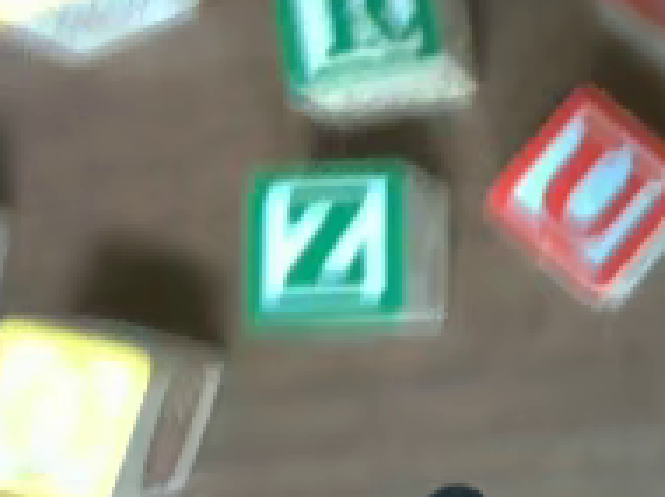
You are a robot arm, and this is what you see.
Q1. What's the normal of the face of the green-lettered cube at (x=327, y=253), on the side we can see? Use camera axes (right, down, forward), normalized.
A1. (-0.35, -0.08, -0.93)

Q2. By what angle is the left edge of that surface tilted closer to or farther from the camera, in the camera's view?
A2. Farther by 21°

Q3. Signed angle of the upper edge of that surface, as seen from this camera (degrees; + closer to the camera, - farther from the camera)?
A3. -5

